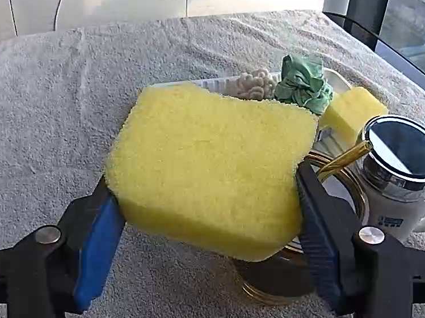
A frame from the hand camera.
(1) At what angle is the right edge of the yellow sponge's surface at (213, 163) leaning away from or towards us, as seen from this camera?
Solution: 11° away
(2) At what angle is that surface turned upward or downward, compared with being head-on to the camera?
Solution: 32° up
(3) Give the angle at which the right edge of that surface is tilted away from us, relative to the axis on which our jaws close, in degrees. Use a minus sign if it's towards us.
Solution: 7
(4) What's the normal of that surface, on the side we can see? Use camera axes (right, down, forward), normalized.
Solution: x=0.16, y=-0.53, z=-0.83
